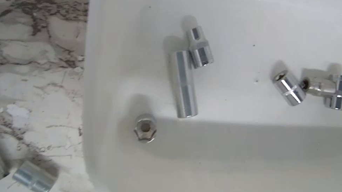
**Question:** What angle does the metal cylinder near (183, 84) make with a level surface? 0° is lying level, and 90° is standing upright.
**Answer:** 0 degrees.

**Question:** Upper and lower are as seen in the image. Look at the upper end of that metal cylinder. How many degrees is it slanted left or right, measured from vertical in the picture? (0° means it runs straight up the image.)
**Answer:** Left by 7 degrees.

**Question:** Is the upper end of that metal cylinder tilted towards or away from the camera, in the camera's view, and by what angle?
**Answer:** Towards the camera by 3 degrees.

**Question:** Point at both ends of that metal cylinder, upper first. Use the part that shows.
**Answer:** (179, 51) and (187, 117)

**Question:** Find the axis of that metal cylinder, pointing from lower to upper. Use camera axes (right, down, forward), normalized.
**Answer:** x=-0.14, y=-0.99, z=-0.09

